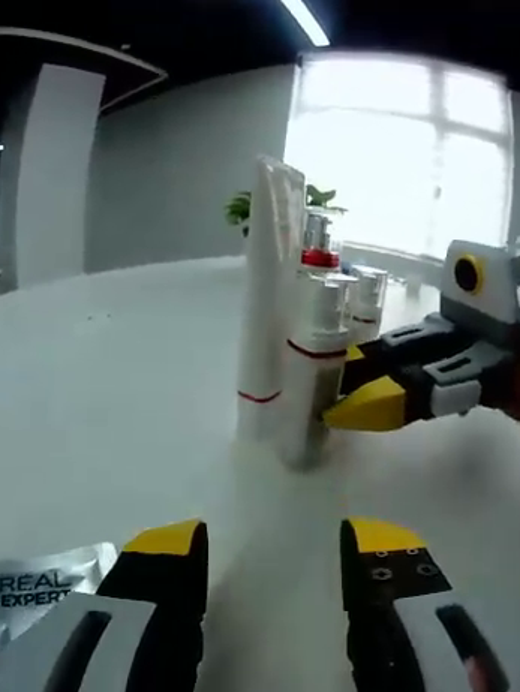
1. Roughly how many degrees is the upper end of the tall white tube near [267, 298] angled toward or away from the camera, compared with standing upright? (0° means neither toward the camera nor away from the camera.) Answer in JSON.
{"direction": "away", "degrees": 2}
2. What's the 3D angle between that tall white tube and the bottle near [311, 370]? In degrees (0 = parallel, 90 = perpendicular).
5°
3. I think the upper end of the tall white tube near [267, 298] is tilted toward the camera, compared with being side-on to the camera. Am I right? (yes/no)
yes
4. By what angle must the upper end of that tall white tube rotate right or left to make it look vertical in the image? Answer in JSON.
{"turn": "left", "degrees": 6}
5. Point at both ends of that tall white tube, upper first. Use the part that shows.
[283, 159] and [253, 440]
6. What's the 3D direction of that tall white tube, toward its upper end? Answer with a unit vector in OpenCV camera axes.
[0.09, -0.94, -0.31]
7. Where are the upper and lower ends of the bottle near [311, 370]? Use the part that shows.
[326, 271] and [294, 468]
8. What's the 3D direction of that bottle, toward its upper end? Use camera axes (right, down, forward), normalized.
[0.11, -0.97, -0.24]
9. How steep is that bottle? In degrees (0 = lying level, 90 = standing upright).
83°
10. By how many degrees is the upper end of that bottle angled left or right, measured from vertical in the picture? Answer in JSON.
{"direction": "right", "degrees": 9}
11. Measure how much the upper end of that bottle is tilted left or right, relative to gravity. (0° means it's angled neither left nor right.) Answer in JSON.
{"direction": "none", "degrees": 0}
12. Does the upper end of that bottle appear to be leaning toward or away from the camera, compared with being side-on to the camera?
toward
